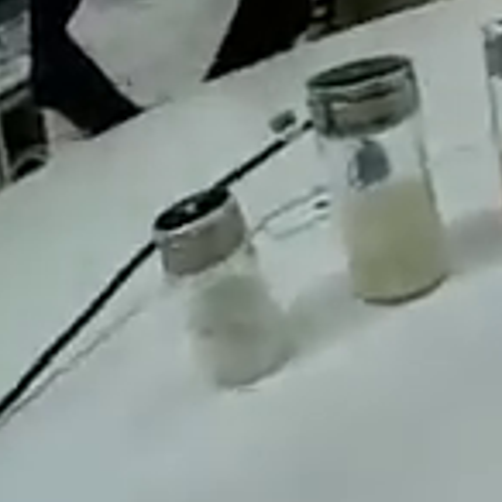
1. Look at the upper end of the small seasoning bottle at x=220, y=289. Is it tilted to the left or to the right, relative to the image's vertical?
Left
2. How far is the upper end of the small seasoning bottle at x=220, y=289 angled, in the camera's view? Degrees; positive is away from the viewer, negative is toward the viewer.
-23
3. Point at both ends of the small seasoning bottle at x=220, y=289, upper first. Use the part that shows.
x=187, y=197 and x=257, y=379
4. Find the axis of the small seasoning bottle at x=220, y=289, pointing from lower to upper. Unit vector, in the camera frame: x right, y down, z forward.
x=-0.33, y=-0.88, z=-0.35
